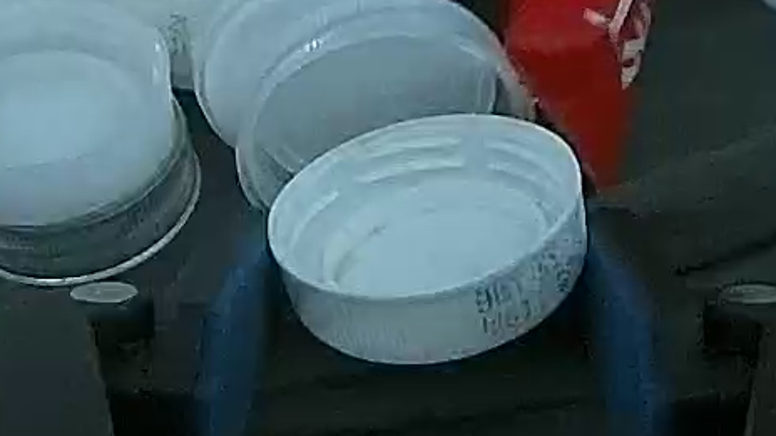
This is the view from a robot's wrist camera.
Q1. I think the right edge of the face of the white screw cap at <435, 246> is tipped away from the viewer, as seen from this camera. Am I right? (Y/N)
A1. N

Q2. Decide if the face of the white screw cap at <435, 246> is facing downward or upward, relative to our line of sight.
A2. Up.

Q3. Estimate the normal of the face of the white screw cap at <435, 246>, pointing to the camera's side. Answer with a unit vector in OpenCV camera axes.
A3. (-0.16, -0.63, -0.76)

